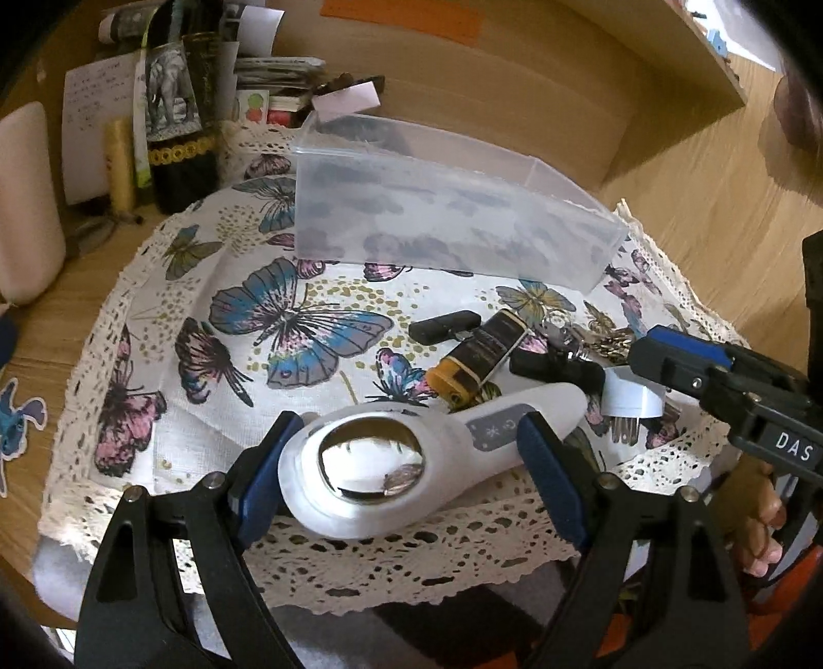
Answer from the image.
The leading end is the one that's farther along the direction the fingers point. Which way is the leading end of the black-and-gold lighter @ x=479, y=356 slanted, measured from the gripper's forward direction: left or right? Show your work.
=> Ends: upper x=517, y=315; lower x=440, y=396
Axis, lower to upper (right, down, forward): (0.62, -0.44, 0.65)
Fingers: (-0.01, -0.27, 0.96)
Result: Right.
